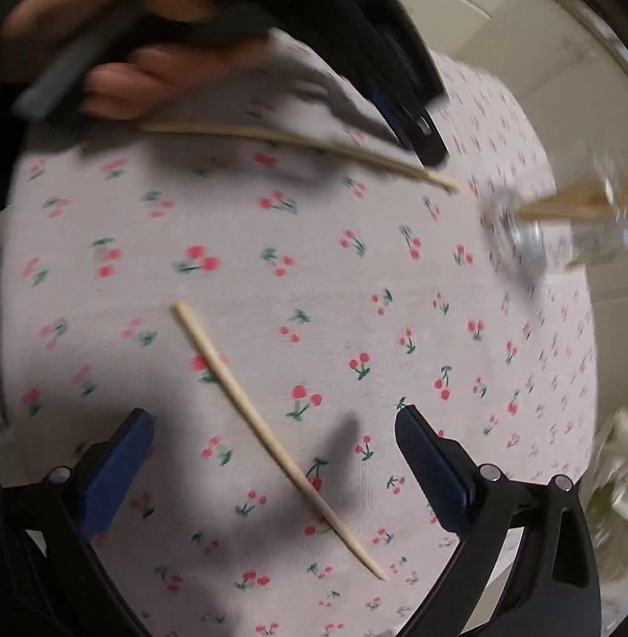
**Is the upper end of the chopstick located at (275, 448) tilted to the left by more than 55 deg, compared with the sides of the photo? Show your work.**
Ends: upper (176, 302); lower (385, 581)
Result: no

